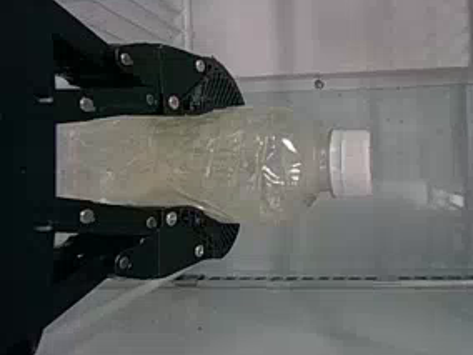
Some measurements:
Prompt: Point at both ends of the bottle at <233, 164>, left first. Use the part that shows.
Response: <58, 162> and <370, 165>

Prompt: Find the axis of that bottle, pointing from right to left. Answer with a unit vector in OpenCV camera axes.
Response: (-0.99, -0.01, 0.14)

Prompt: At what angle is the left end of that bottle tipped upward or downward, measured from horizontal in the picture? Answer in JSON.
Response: {"direction": "up", "degrees": 1}

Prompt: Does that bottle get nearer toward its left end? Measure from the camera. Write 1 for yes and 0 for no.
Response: 0

